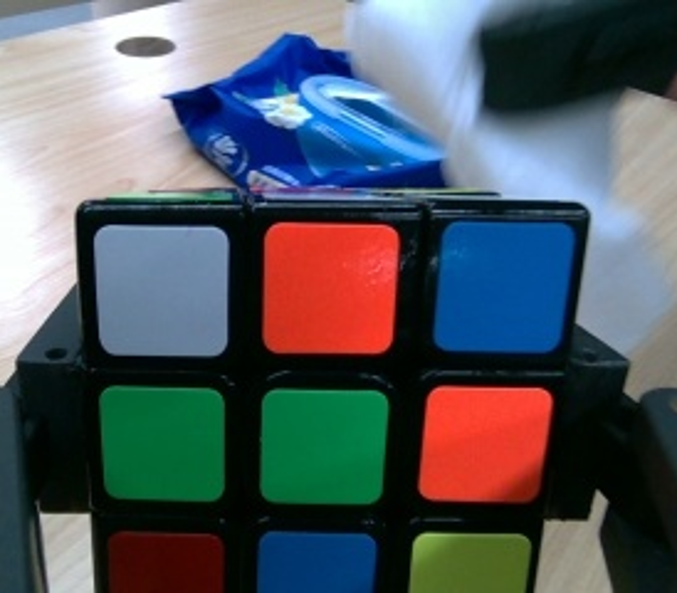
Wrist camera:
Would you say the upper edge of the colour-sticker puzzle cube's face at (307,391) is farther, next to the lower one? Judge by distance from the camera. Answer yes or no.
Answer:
No
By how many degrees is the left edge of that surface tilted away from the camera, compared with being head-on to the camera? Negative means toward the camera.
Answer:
-5
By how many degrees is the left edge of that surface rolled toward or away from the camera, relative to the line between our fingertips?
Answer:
3° away
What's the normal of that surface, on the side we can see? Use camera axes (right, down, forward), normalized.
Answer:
[0.13, 0.17, -0.98]
